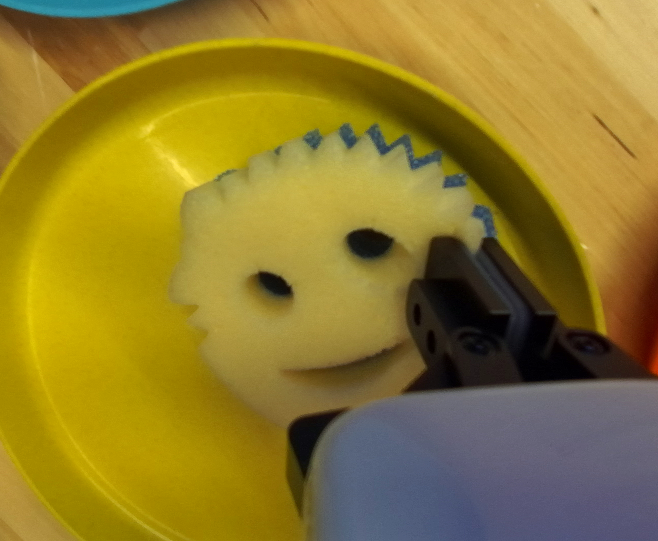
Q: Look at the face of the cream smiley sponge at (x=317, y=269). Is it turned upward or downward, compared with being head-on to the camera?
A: Down
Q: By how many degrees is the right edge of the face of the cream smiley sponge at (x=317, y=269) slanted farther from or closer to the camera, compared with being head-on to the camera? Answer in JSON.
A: {"direction": "closer", "degrees": 7}
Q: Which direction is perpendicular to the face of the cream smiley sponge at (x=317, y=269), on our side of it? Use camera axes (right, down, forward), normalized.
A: [-0.10, 0.42, -0.90]
